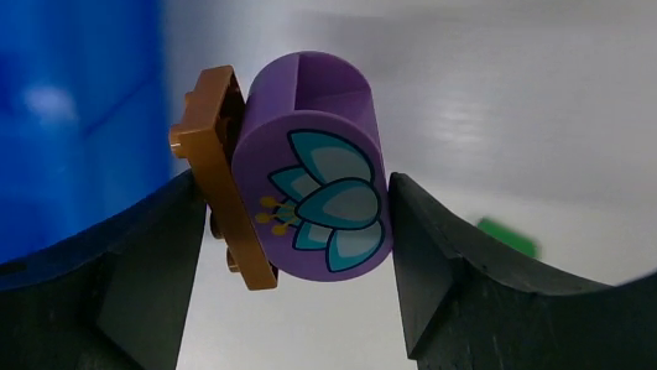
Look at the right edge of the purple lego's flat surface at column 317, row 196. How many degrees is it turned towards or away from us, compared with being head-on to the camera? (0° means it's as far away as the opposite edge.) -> Towards by 2 degrees
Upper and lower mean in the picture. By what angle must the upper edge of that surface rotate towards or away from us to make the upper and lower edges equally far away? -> Turn it away from us by 38 degrees
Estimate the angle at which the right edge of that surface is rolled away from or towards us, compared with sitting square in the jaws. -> Towards by 1 degree
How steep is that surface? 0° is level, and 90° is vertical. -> 4 degrees
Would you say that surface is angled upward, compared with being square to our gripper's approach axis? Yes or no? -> Yes
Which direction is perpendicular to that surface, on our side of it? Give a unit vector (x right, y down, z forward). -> [0.00, 0.60, -0.80]
